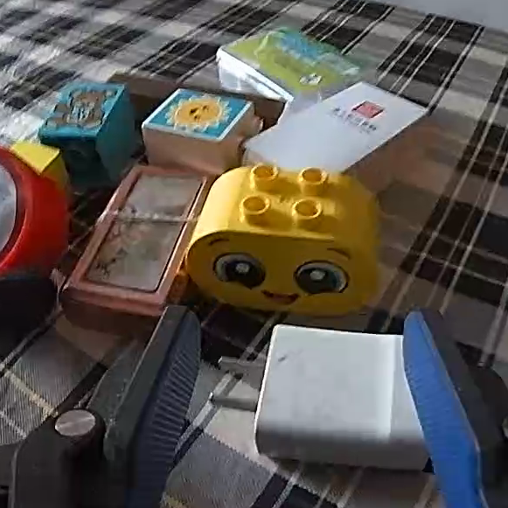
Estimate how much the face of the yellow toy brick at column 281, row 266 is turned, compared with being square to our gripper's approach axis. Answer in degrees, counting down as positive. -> 23
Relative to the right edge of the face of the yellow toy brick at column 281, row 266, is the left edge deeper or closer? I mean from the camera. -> Deeper
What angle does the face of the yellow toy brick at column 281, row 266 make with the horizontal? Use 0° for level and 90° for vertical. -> 88°
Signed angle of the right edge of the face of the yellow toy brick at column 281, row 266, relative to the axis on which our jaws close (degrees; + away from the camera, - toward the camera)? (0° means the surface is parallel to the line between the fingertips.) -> -8
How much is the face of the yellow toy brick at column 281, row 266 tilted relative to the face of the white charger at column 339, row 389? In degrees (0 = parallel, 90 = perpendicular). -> 87°
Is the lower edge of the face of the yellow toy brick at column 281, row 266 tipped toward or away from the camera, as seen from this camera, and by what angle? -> 47° away
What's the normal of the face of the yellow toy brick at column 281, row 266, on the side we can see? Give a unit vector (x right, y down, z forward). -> (-0.20, 0.70, -0.68)
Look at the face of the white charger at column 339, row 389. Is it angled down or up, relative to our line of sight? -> Up
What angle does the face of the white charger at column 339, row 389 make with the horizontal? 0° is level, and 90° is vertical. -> 2°
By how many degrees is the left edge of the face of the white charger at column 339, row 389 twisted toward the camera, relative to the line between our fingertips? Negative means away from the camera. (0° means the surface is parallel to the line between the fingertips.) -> -2
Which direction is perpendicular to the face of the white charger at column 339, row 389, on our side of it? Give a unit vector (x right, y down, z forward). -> (-0.09, -0.66, -0.74)
